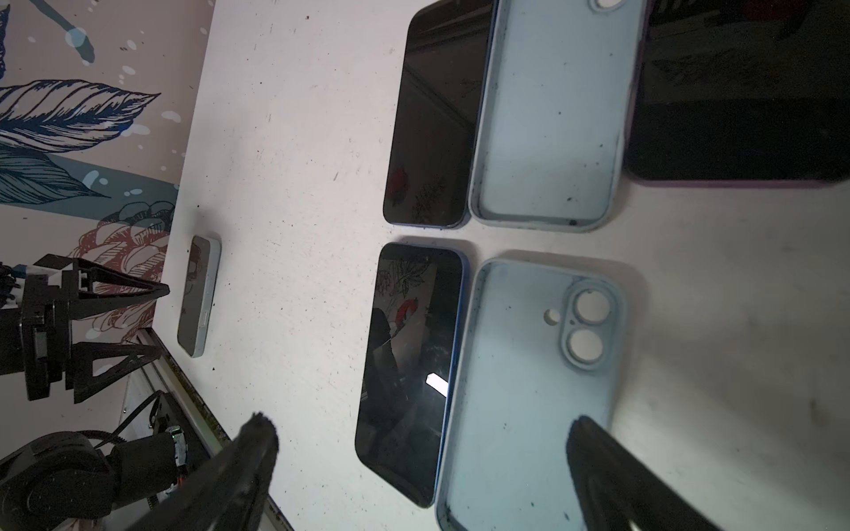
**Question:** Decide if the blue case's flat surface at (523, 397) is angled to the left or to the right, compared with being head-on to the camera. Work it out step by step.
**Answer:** Normal (right, down, forward): [-0.57, -0.10, -0.81]
Result: left

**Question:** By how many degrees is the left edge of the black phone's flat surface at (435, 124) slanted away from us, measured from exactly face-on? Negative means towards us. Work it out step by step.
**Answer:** Normal (right, down, forward): [-0.58, -0.08, -0.81]
Result: 37

